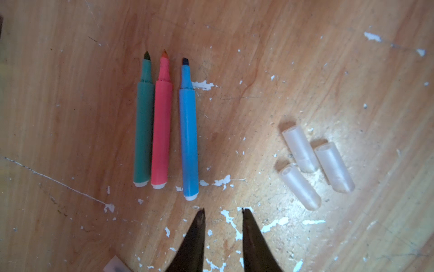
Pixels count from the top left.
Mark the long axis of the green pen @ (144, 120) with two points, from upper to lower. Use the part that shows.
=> (147, 51) and (141, 186)
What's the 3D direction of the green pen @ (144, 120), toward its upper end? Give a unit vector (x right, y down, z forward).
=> [0.12, -0.97, -0.19]
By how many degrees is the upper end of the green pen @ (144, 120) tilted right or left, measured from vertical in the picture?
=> 3 degrees right
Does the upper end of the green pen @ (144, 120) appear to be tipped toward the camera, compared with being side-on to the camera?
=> Yes
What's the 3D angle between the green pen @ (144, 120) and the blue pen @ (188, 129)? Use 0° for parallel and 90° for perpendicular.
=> 9 degrees
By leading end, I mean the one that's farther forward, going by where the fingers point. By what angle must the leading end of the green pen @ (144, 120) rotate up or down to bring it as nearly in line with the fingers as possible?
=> Turn it 73 degrees down
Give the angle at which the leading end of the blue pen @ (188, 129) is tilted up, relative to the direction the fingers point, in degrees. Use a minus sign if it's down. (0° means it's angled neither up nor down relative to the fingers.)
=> 71
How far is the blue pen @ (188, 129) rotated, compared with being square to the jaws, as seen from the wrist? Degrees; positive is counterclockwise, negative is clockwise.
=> 1
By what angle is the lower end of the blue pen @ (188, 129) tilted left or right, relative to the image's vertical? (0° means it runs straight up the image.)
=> 3 degrees right
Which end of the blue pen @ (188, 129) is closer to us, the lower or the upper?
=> Upper
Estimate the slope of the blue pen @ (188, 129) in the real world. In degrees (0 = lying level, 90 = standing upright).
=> 0 degrees
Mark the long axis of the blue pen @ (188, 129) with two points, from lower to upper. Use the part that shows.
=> (192, 200) and (185, 58)
